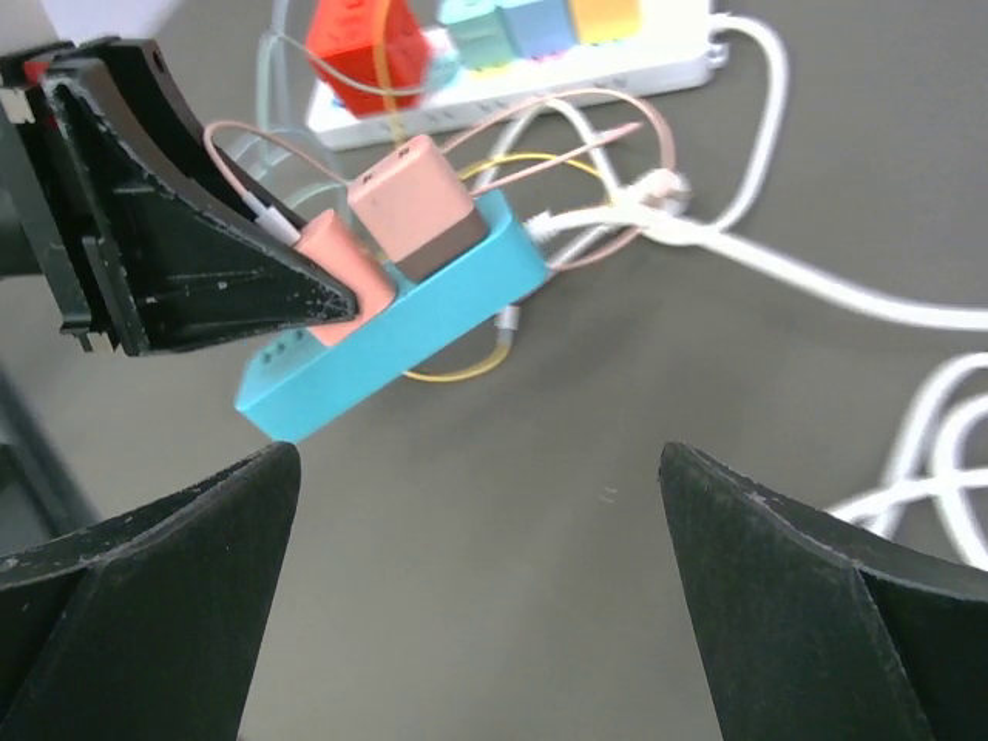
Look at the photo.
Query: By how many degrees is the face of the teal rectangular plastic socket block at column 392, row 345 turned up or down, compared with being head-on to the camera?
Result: 30° down
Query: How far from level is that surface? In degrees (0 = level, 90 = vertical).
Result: 61°
